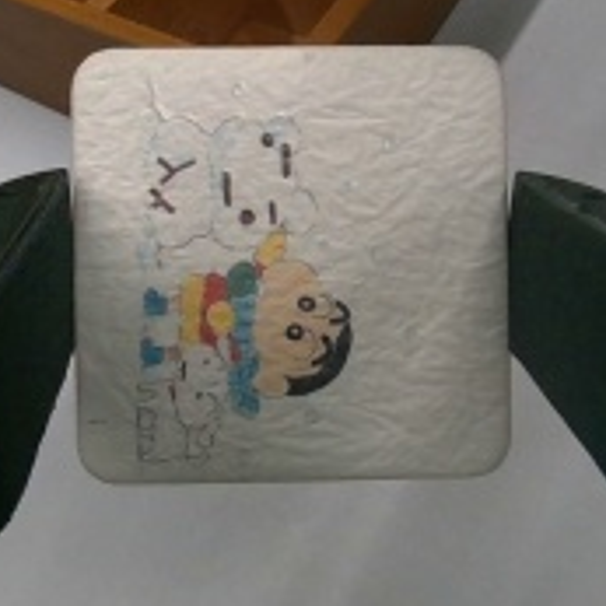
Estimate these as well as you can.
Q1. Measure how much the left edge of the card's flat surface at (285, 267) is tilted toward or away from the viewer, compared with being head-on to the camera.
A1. Toward the viewer by 4 degrees.

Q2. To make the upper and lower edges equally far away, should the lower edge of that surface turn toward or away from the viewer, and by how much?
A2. Turn it toward the viewer by 2 degrees.

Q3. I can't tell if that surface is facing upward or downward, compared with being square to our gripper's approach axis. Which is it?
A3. Upward.

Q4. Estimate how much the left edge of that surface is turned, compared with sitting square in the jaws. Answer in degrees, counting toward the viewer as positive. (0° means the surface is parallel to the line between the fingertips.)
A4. 1

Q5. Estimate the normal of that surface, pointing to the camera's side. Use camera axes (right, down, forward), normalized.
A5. (0.09, 0.09, -0.99)

